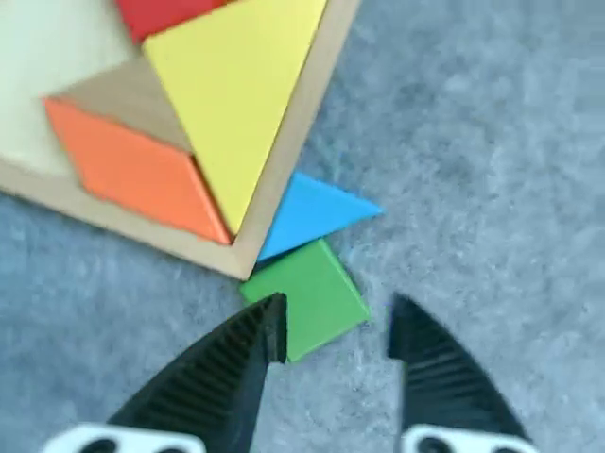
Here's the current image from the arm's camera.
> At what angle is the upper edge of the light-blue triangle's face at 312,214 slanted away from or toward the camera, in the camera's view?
8° toward.
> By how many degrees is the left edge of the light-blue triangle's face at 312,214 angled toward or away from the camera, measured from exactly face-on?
3° toward.
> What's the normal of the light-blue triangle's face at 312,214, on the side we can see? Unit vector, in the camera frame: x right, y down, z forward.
x=0.02, y=0.16, z=-0.99
